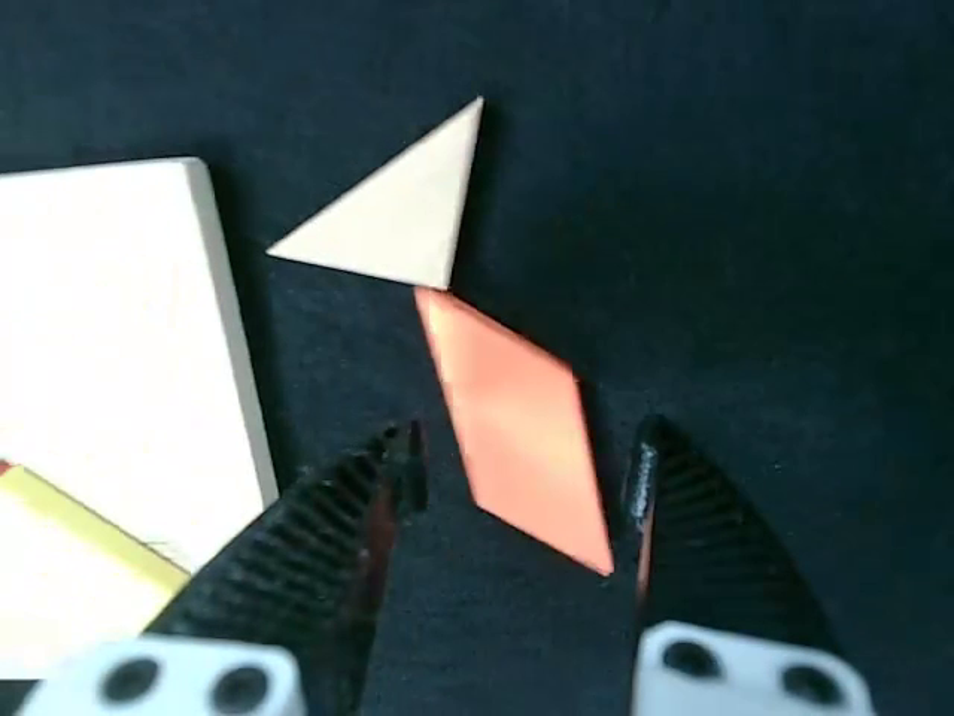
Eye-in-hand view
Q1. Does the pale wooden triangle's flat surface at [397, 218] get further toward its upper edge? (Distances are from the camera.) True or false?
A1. false

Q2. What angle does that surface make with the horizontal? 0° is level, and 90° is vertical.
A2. 3 deg

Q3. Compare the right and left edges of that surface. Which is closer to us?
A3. right

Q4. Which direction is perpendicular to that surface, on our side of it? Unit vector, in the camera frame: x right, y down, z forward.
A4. [-0.10, 0.35, -0.93]

